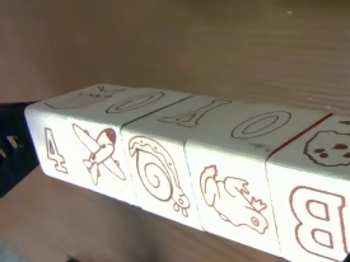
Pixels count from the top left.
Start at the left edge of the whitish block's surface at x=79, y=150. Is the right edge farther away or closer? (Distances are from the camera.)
closer
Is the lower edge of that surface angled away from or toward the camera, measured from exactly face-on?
away from the camera
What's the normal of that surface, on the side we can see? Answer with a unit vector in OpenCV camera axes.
[-0.79, 0.35, -0.51]
